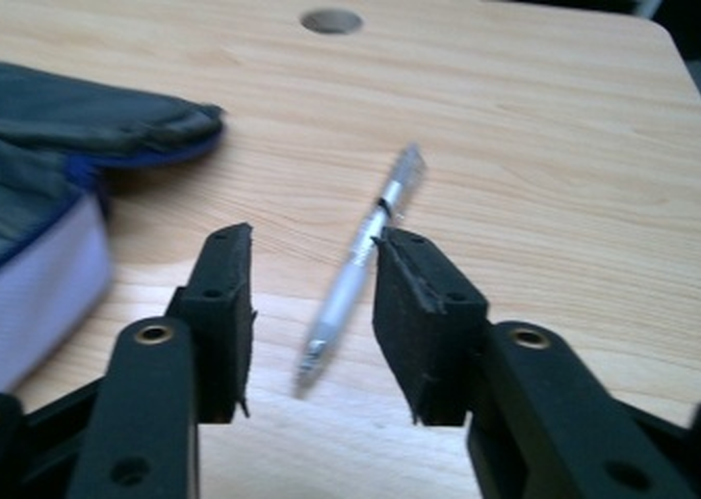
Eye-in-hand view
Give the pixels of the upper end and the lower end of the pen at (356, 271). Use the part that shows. (418, 145) and (295, 395)
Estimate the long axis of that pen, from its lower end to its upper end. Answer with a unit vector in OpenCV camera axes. (0.35, -0.68, 0.65)
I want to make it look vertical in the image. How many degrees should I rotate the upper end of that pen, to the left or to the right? Turn it 26 degrees left
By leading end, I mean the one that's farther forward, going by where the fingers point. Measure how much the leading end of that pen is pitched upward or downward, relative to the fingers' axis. 31 degrees up
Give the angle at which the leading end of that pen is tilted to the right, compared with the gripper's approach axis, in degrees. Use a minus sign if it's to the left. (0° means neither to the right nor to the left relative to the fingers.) 30
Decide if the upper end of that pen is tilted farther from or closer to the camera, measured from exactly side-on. Farther
